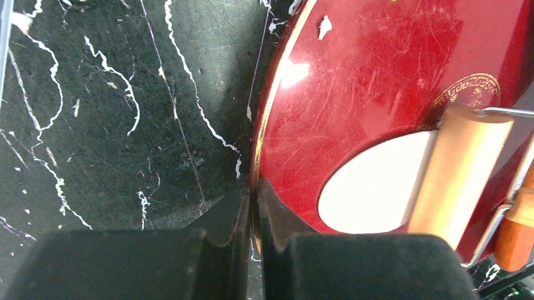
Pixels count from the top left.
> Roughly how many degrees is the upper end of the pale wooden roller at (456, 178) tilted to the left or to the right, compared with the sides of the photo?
to the right by 23°
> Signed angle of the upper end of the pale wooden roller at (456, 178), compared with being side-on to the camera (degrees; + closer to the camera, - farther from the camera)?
29
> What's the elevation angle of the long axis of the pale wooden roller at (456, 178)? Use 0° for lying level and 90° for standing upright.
2°
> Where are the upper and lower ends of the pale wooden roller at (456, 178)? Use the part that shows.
(484, 110) and (429, 242)
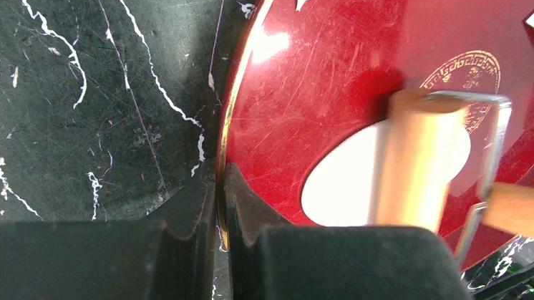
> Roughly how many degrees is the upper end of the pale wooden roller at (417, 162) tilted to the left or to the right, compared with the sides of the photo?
to the right by 11°
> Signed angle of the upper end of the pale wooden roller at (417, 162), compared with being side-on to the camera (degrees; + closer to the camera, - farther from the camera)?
29
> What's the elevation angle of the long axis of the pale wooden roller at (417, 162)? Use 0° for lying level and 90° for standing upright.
7°
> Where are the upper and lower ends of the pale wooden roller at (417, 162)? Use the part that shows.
(431, 91) and (402, 233)
